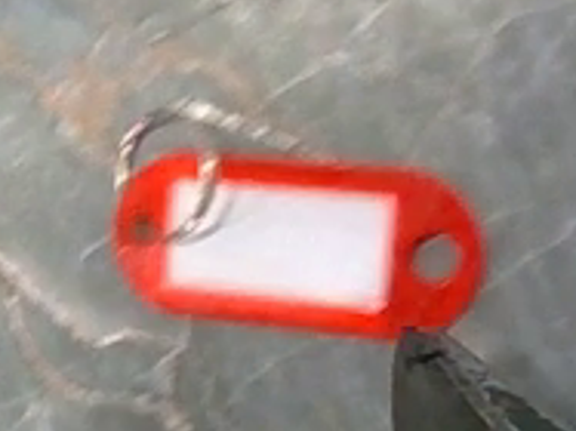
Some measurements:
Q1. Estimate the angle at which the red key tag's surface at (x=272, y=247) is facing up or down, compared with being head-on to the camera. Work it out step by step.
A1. Normal (right, down, forward): [-0.26, -0.06, -0.97]
Result: Up by 2°

